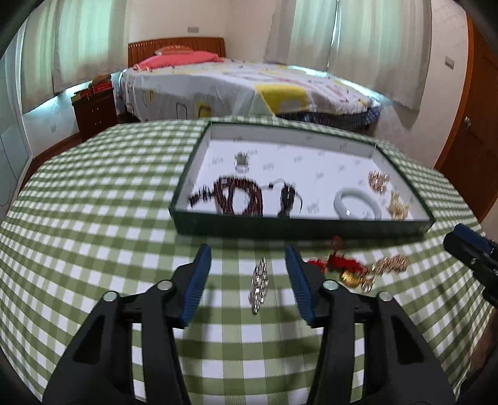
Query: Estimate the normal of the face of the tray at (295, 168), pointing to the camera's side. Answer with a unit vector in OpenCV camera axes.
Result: x=0.08, y=-0.72, z=-0.69
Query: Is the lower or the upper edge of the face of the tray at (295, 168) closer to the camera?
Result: Lower.
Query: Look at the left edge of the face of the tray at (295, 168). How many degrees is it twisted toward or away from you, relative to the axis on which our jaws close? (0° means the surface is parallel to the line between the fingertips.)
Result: Toward by 4°.
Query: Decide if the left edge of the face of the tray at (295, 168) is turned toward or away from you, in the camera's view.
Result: Toward.
